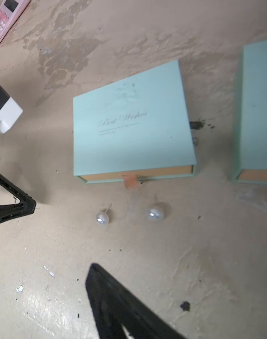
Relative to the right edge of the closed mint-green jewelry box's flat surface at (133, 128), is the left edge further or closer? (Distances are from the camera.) further
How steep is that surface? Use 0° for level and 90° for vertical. 0 degrees
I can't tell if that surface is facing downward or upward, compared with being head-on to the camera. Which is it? up
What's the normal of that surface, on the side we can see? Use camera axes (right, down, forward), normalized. (-0.15, -0.27, -0.95)
